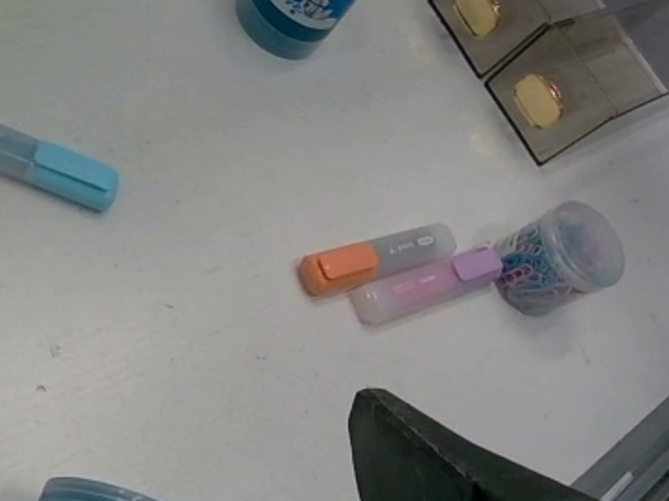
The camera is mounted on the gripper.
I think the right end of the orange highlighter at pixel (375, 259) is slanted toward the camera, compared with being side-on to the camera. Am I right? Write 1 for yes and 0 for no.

0

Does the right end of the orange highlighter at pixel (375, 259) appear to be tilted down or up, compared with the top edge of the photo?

up

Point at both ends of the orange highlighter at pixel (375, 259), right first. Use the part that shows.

(454, 237) and (301, 280)

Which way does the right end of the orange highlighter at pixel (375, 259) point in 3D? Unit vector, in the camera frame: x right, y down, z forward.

x=0.70, y=-0.18, z=0.69

